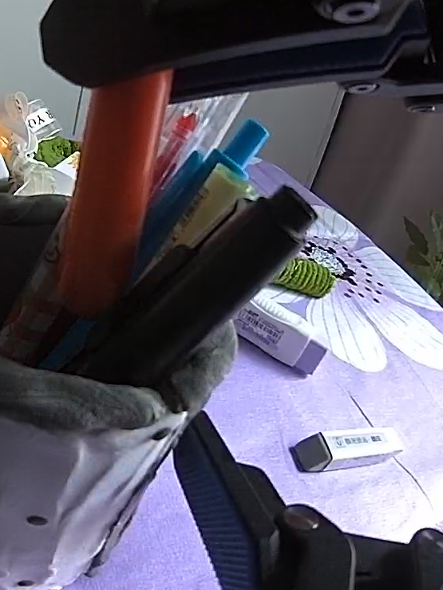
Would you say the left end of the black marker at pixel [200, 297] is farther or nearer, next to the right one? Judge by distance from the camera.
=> farther
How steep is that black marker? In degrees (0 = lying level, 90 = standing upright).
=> 60°
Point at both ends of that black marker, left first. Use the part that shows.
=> [95, 394] and [301, 196]
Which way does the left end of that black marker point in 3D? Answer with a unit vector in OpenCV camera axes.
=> [-0.72, 0.68, 0.15]
